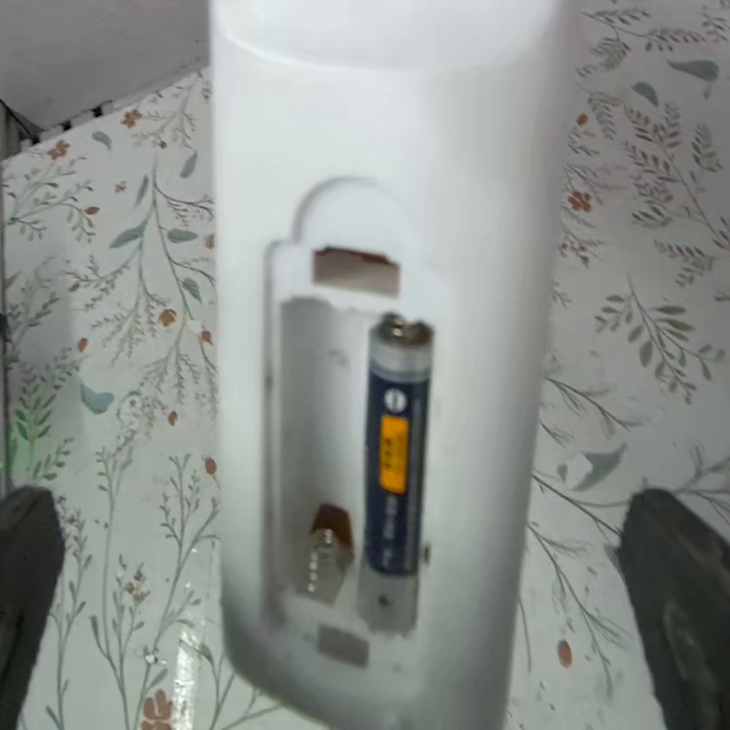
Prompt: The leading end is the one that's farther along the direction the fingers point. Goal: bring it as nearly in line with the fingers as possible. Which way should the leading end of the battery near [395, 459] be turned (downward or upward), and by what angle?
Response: Turn it downward by 75°.

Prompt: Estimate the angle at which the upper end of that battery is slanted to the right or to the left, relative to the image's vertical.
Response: To the right by 2°.

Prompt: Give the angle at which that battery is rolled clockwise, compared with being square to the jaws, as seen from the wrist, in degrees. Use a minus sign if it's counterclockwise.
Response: 1

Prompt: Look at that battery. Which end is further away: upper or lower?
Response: The lower end.

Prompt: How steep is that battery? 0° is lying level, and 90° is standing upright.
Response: 48°.

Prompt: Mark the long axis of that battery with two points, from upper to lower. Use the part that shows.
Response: [401, 314] and [388, 632]

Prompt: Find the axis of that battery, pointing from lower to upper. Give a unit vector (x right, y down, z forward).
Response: x=0.03, y=-0.89, z=-0.46

